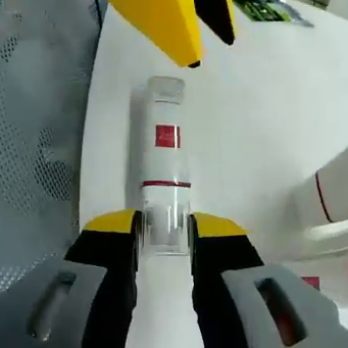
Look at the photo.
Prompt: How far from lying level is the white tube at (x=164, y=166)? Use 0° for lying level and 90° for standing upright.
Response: 6 deg

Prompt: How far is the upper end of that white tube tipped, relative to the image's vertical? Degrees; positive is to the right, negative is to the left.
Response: -2

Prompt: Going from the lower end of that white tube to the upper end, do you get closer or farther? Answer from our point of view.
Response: Farther

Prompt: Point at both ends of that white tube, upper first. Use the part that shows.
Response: (x=162, y=76) and (x=167, y=255)

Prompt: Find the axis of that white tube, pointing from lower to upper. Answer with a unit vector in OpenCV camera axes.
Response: x=-0.04, y=-0.97, z=0.23

